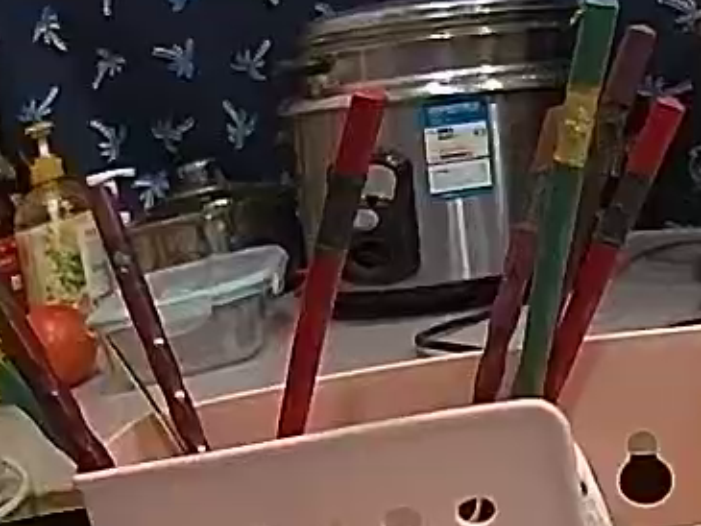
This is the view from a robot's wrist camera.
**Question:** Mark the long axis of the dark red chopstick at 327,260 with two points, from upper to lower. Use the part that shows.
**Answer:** 374,86 and 289,437

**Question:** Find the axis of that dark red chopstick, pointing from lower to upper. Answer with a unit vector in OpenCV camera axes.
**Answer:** [0.19, -0.91, -0.36]

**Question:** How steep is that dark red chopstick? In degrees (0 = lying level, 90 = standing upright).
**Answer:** 64°.

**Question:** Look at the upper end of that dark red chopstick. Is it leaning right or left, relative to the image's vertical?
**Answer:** Right.

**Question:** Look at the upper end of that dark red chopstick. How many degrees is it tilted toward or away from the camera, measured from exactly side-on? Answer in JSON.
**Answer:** {"direction": "toward", "degrees": 22}

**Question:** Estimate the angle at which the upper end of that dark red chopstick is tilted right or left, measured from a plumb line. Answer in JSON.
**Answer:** {"direction": "right", "degrees": 21}

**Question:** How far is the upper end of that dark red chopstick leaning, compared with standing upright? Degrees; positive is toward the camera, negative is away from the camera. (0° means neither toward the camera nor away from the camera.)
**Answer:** 16

